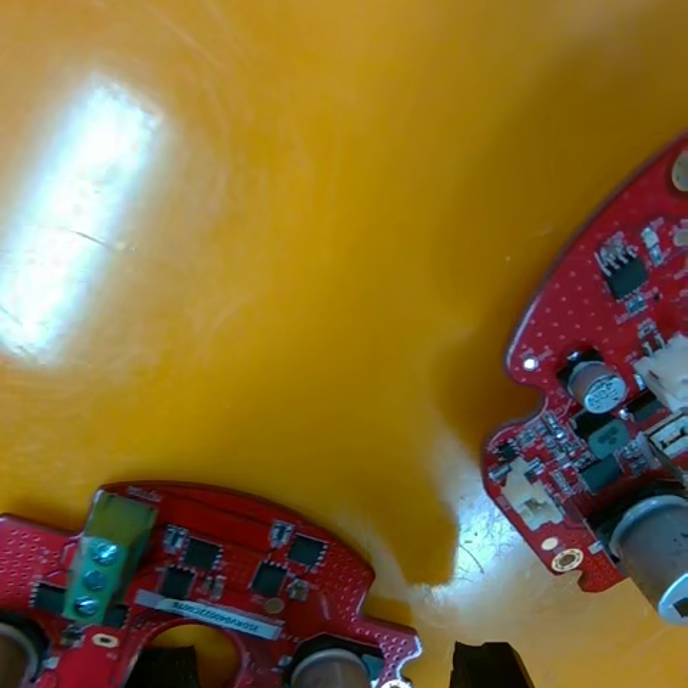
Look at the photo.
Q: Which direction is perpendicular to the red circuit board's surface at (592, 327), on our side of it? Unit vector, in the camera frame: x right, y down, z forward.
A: (0.15, 0.42, -0.90)
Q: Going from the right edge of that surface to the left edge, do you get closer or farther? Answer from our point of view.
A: closer
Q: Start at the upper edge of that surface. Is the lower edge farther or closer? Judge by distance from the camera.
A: farther
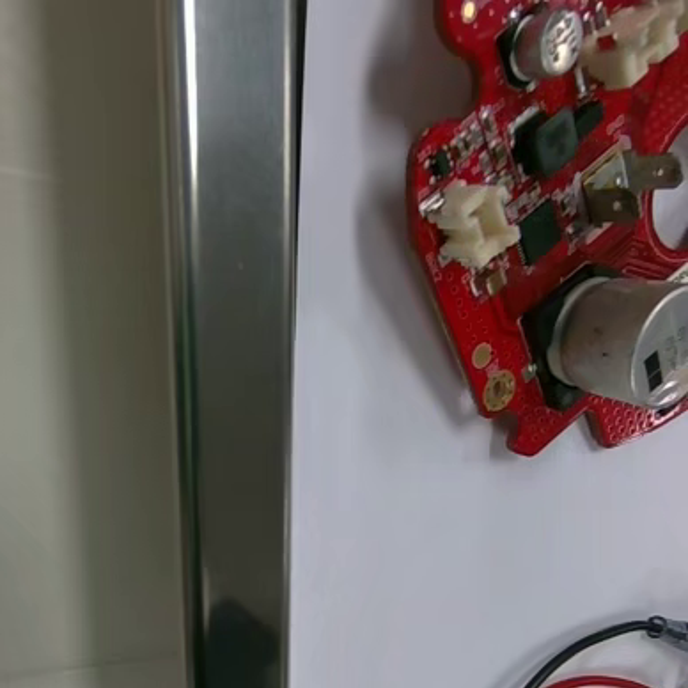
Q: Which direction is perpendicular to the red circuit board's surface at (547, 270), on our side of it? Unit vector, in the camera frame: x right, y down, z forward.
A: (0.46, 0.05, -0.89)
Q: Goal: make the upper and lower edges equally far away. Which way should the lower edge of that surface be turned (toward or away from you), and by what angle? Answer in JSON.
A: {"turn": "none", "degrees": 0}
